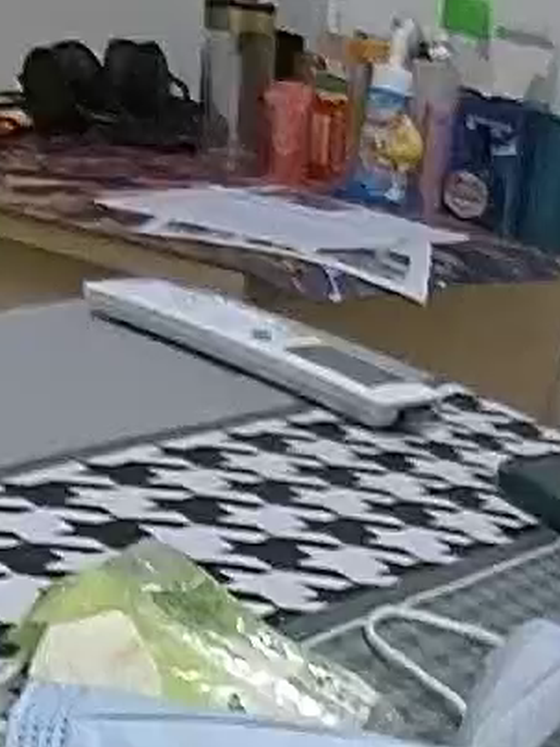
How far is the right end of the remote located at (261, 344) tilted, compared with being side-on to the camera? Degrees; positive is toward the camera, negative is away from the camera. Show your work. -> Ends: right (432, 414); left (85, 284)
Axis, left to right (right, down, forward): [0.78, 0.30, -0.56]
Result: 36
